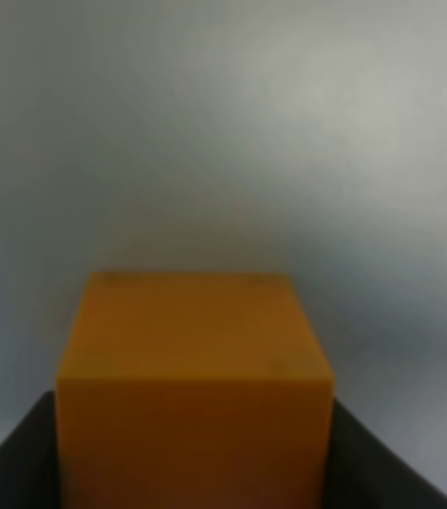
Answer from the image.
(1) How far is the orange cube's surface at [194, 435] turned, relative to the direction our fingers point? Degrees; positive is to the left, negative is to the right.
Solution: -1
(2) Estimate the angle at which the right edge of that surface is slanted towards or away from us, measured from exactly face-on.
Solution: 4° away from us.
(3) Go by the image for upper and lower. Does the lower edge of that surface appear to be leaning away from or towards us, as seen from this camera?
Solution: Away from us.
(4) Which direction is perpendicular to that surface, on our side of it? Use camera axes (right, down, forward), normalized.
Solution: (0.10, 0.30, -0.95)
